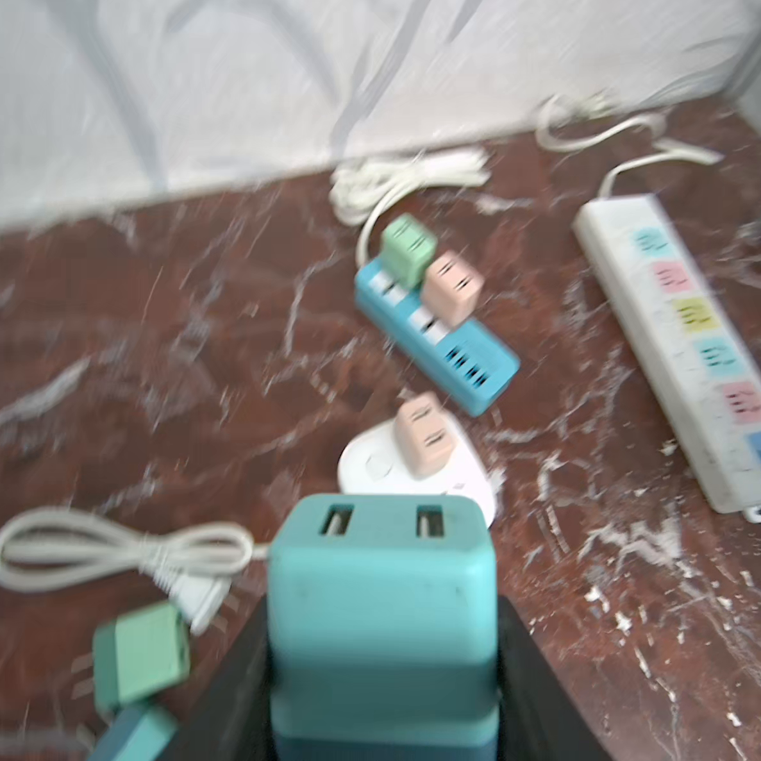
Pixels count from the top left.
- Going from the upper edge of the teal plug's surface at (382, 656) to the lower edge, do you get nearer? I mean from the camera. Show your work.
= Normal (right, down, forward): [-0.10, 0.12, -0.99]
Result: No
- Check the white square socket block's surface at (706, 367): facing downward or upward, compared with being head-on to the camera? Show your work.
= Normal (right, down, forward): [0.05, -0.46, -0.89]
Result: Up
